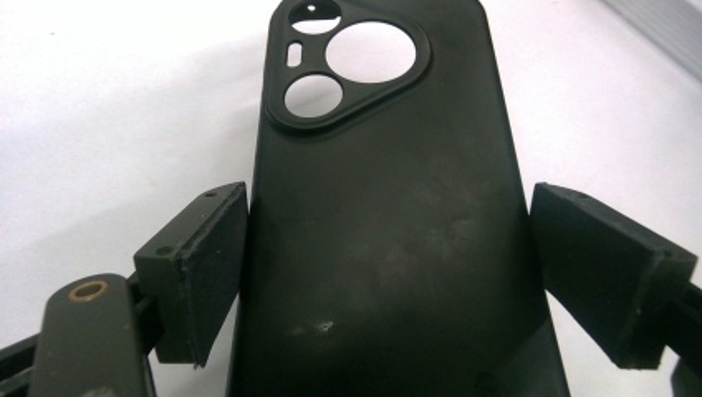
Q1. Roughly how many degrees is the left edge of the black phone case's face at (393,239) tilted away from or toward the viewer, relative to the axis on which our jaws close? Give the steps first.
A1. Normal (right, down, forward): x=-0.05, y=-0.37, z=-0.93
Line between the fingertips: x=1.00, y=0.01, z=0.00
Result: 3 degrees away

